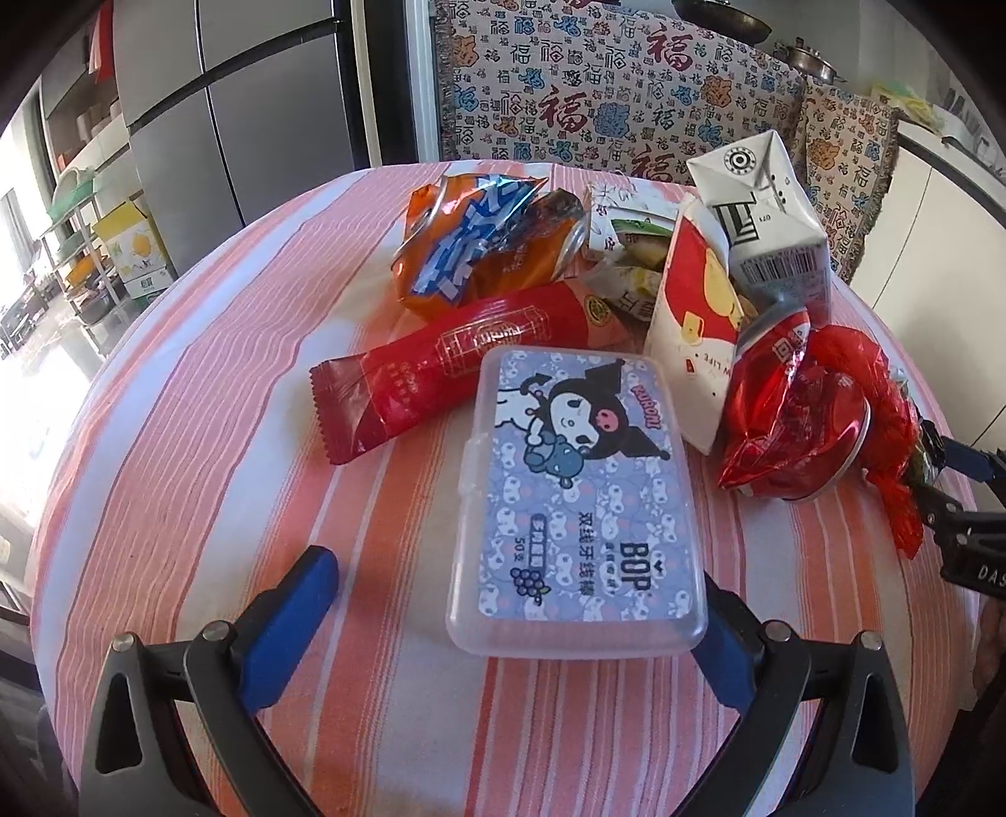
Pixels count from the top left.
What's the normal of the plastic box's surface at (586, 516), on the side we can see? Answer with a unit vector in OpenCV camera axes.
[0.01, -0.57, -0.82]
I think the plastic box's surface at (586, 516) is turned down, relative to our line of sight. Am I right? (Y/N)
N
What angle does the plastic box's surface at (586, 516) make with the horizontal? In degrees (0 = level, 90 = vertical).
4°.
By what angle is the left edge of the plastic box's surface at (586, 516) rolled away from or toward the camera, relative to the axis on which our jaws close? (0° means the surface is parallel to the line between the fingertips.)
Away by 1°.
